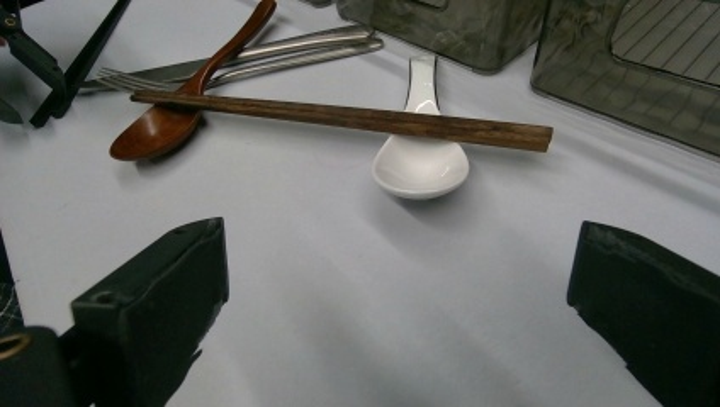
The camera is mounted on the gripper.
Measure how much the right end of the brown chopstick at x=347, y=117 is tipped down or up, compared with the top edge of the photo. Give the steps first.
Ends: right x=550, y=140; left x=131, y=94
Result: 6° down
